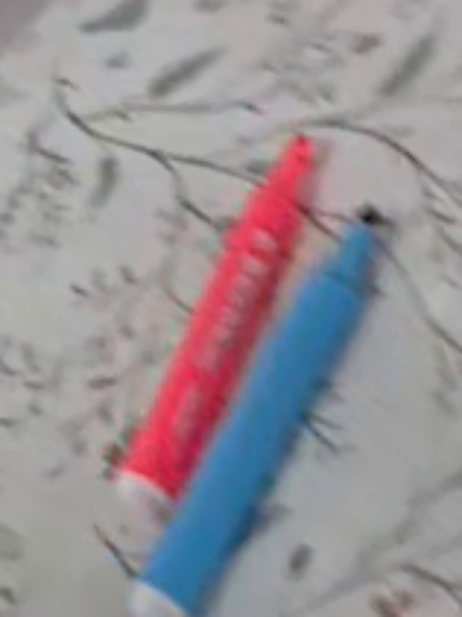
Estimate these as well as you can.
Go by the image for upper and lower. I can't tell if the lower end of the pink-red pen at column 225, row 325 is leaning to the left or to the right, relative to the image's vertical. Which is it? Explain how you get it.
Ends: lower column 139, row 510; upper column 311, row 140
Result: left

